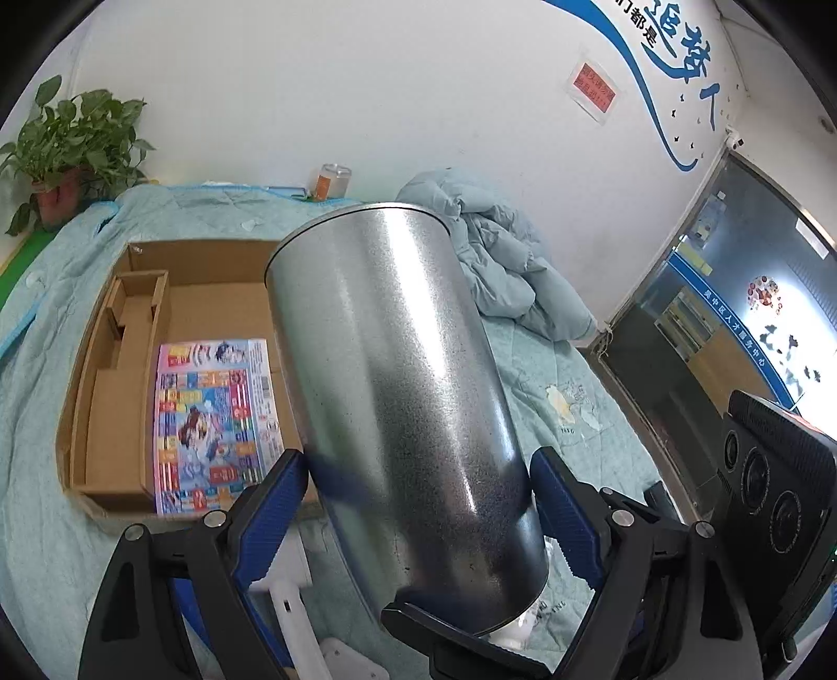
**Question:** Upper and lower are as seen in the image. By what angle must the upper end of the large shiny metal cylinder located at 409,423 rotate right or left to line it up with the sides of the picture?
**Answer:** turn it 18° right

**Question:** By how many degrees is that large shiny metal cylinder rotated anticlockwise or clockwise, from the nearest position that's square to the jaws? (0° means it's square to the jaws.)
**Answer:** 20° anticlockwise

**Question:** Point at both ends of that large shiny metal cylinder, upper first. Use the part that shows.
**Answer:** 343,209 and 482,633

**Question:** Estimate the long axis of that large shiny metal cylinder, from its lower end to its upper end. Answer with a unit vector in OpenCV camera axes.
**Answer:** x=-0.31, y=-0.93, z=0.19

